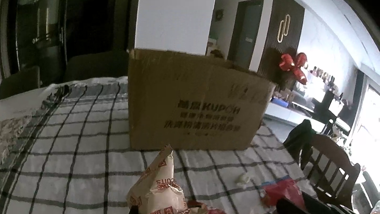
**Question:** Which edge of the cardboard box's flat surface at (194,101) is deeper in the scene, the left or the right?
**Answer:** Right

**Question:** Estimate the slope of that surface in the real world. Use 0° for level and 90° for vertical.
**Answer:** 89°

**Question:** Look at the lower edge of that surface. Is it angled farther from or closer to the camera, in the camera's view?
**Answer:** Farther

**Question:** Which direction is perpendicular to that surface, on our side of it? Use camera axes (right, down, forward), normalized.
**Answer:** x=0.25, y=0.46, z=-0.85

